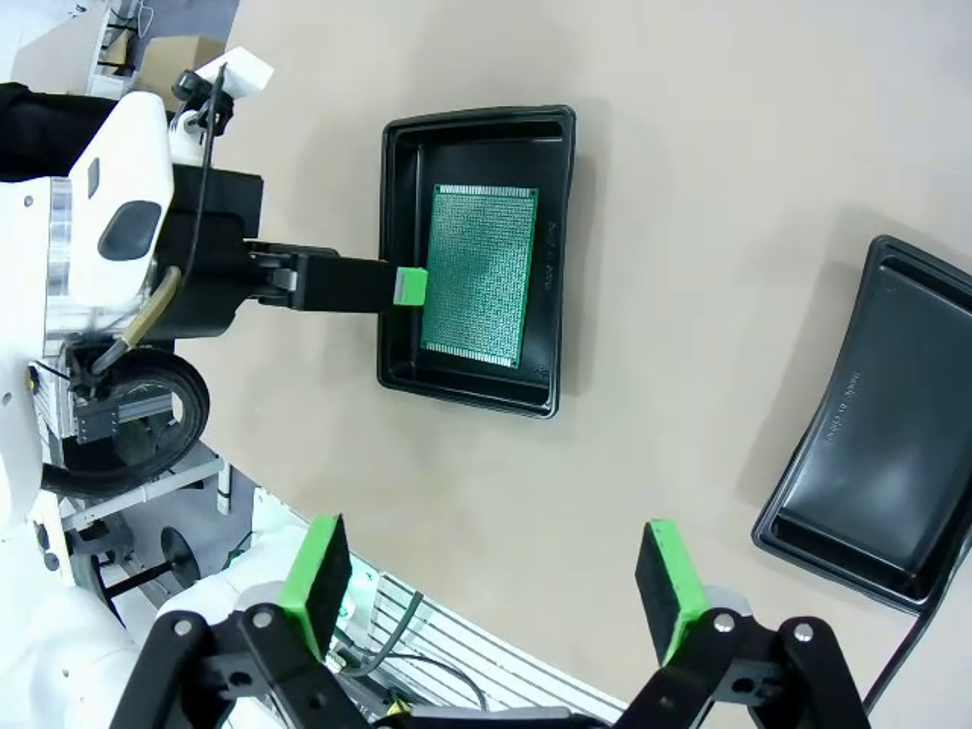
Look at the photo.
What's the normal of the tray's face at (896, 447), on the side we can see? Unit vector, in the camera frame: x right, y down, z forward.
(-0.47, 0.15, -0.87)
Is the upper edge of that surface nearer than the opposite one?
Yes.
